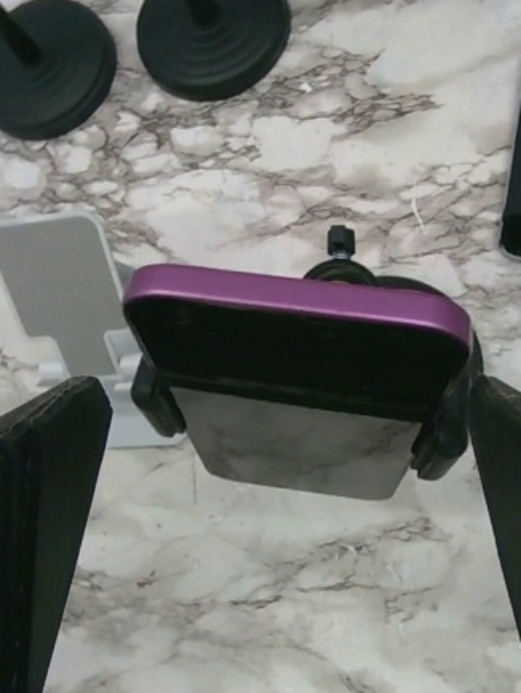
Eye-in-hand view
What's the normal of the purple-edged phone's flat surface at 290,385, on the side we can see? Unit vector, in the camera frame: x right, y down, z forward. x=-0.16, y=0.88, z=-0.44
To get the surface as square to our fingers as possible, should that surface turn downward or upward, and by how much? Turn it 10 deg up
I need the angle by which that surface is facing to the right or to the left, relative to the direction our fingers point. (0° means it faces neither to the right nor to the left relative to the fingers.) 8 deg left
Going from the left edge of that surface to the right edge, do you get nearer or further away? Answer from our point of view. Nearer
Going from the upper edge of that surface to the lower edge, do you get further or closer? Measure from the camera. Further
